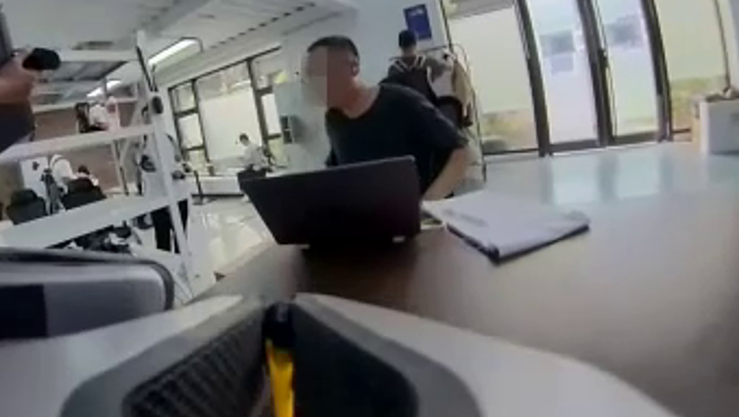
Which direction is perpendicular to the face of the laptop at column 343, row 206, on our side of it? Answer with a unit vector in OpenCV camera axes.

x=0.05, y=0.79, z=-0.61

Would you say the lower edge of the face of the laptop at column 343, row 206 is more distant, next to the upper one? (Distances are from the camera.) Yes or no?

Yes.

